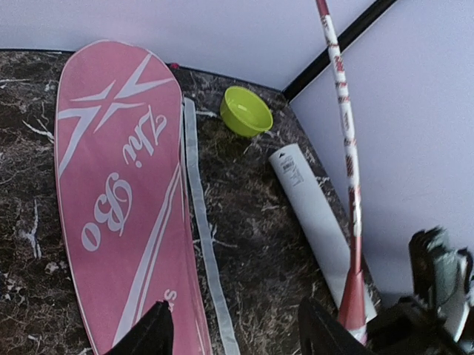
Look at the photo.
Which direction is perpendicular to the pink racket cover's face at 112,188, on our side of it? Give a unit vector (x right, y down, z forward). [0.55, -0.49, -0.68]
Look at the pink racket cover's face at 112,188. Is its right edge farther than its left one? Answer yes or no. Yes
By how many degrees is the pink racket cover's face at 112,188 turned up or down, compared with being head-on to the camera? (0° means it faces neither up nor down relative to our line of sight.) 28 degrees up
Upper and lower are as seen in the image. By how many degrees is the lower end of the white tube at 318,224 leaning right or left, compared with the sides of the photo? 22 degrees right
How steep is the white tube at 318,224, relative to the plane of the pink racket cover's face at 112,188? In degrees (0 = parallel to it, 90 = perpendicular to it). 4 degrees
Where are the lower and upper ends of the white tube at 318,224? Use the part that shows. 348,303 and 283,147
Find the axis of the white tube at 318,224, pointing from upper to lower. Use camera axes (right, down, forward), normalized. [0.36, 0.90, -0.26]
